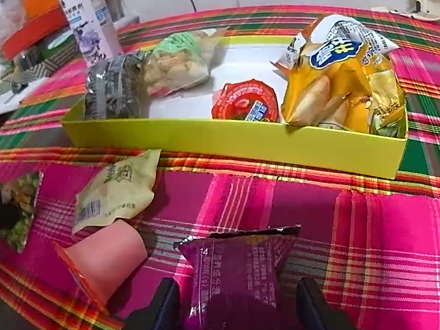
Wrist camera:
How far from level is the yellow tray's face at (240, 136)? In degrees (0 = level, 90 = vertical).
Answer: 87°.
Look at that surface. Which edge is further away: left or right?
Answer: The left edge.
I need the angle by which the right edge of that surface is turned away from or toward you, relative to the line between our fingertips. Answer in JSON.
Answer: {"direction": "toward", "degrees": 17}
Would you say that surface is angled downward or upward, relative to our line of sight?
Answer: Down.
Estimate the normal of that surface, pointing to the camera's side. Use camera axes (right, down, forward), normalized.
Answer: (-0.33, 0.74, -0.59)
